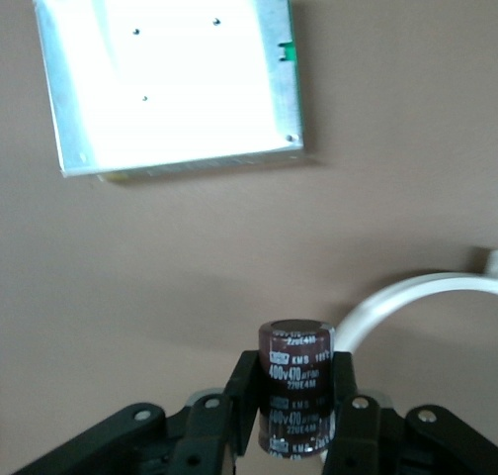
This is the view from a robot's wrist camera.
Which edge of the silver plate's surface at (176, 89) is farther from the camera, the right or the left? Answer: Left
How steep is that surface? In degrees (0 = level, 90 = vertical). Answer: 0°
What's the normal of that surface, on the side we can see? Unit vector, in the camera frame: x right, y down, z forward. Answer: [-0.21, 0.09, -0.97]
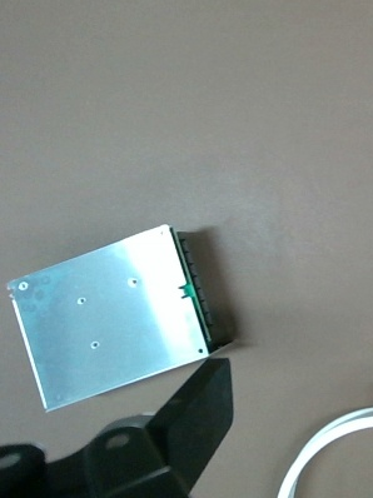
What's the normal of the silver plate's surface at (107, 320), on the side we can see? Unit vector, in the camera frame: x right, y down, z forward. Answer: [-0.48, 0.05, -0.88]
